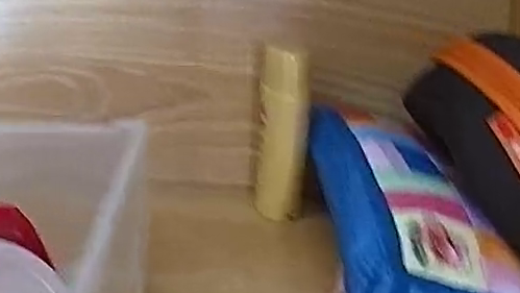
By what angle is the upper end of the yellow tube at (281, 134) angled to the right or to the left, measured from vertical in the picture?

3° right

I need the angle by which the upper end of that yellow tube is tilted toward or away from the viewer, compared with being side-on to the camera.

19° toward

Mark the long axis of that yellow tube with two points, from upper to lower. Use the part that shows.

(284, 46) and (276, 222)

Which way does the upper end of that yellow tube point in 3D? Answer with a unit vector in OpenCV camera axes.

x=0.07, y=-0.94, z=-0.33

